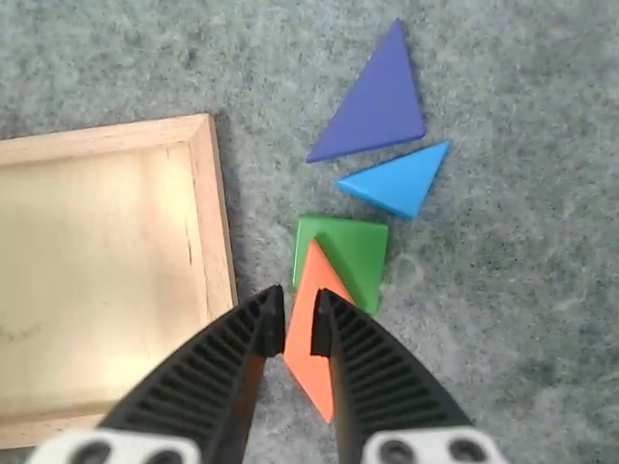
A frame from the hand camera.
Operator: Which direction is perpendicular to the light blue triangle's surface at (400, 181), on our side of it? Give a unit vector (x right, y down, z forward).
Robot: x=-0.04, y=-0.03, z=-1.00
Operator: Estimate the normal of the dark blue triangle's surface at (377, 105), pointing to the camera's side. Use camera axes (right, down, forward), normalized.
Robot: x=-0.03, y=-0.02, z=-1.00
